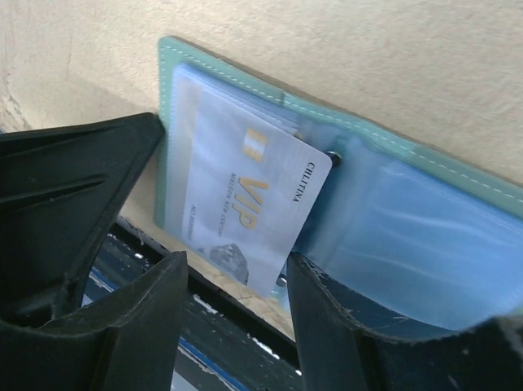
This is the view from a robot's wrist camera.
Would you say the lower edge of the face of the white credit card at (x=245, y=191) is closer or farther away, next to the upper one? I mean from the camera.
farther away
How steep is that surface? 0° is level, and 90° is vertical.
3 deg
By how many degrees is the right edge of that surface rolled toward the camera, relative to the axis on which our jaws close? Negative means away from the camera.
36
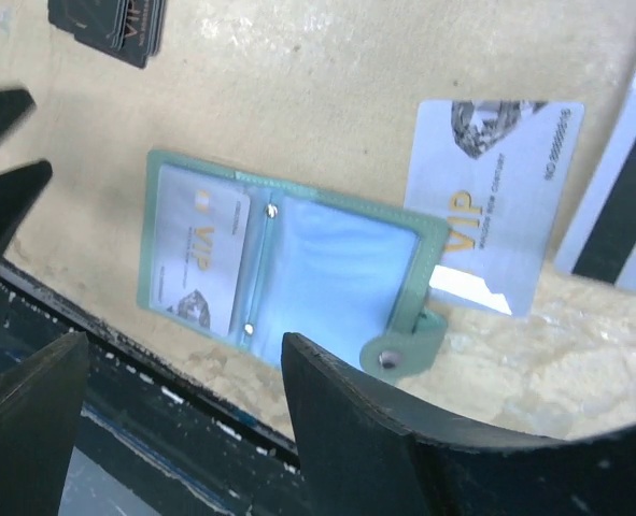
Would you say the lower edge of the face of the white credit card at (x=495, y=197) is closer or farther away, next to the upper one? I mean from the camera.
farther away
